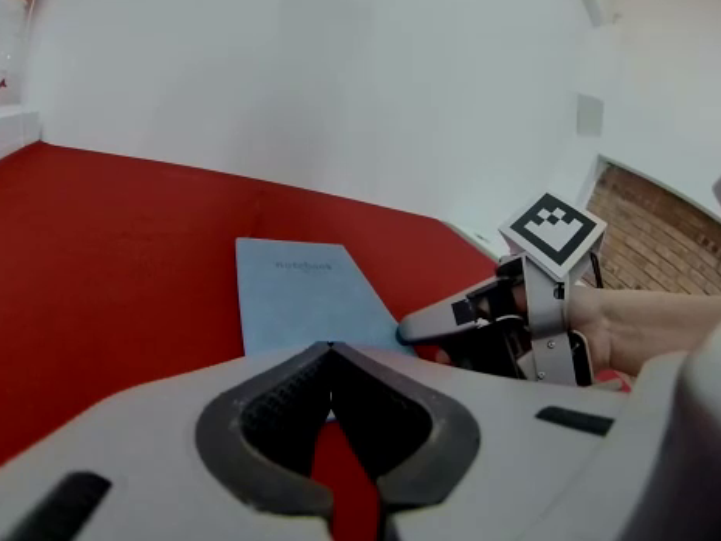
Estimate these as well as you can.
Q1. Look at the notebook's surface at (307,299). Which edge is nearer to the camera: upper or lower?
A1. Lower.

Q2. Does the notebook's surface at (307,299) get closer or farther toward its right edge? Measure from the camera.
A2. Farther.

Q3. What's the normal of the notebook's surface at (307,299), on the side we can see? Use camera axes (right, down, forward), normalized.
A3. [0.35, -0.76, -0.55]

